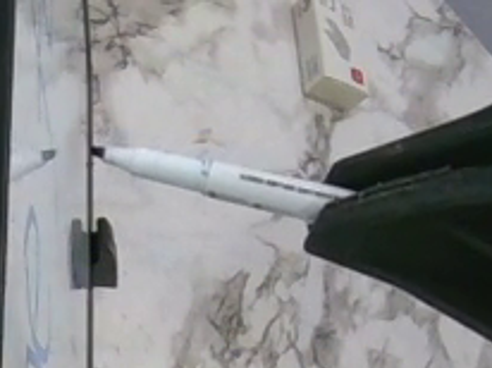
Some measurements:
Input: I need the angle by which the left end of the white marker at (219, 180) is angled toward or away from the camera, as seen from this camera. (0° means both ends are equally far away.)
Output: 3° toward
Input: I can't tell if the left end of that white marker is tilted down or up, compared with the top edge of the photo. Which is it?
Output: up
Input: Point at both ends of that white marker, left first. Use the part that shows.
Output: (93, 151) and (346, 210)
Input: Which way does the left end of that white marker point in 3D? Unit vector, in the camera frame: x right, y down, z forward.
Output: (-0.97, -0.24, -0.08)
